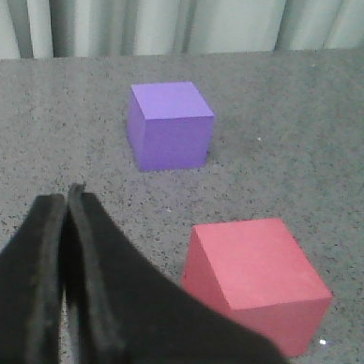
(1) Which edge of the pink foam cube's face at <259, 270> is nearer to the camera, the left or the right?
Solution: The left edge.
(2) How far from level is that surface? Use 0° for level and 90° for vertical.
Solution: 0 degrees.
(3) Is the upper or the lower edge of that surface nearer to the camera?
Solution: The lower edge.
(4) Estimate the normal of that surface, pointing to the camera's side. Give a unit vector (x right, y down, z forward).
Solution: (0.15, -0.75, -0.65)
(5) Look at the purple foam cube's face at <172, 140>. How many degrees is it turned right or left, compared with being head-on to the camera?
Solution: 20 degrees right.
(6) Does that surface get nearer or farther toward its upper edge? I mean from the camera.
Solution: Nearer.
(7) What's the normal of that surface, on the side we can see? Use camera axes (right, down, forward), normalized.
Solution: (0.28, 0.66, -0.70)
